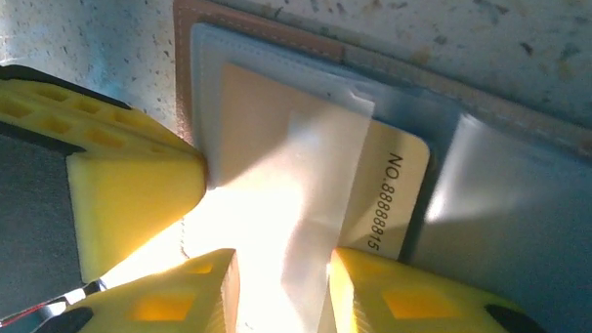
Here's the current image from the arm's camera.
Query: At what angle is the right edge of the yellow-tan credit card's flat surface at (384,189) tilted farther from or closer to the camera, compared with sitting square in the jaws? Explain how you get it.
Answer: Normal (right, down, forward): (-0.62, 0.37, -0.69)
Line between the fingertips: (1.00, -0.01, 0.03)
Result: 40 degrees closer.
